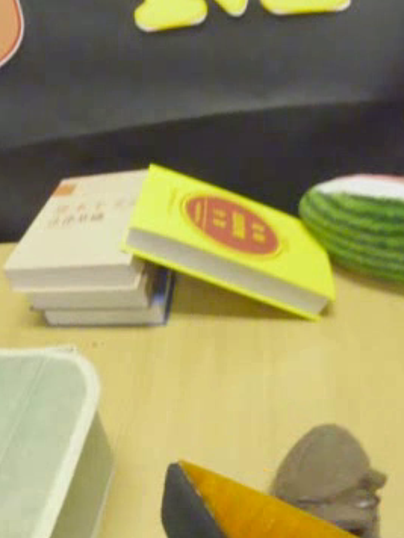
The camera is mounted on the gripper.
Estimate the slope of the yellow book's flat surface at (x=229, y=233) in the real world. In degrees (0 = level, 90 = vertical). 30°
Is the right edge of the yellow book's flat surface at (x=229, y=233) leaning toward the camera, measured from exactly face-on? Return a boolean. false
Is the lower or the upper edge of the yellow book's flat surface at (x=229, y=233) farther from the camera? upper
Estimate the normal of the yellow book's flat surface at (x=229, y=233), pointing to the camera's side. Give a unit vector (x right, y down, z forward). x=0.38, y=-0.73, z=-0.56
